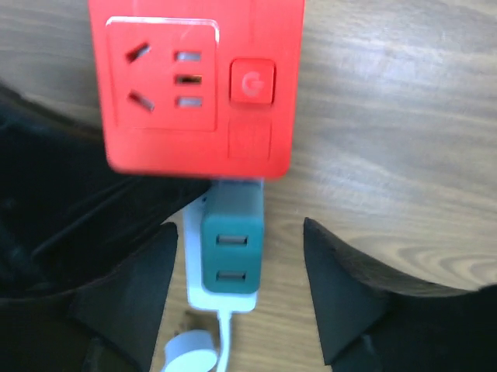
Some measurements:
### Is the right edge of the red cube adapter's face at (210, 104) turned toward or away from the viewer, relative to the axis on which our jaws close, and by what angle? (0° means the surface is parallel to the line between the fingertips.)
2° toward.

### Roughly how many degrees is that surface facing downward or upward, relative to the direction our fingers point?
31° up.

